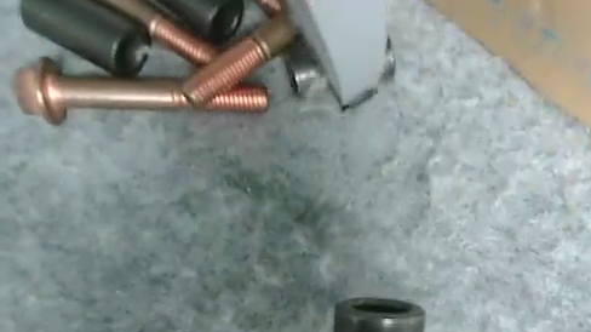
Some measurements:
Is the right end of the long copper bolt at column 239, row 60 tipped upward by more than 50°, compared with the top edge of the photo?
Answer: No.
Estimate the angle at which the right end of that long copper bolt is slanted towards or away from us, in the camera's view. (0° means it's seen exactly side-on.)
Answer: 12° away.
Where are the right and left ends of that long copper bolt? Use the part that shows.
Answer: column 292, row 24 and column 186, row 97
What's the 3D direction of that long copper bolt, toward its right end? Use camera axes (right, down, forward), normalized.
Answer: (0.79, -0.59, 0.18)
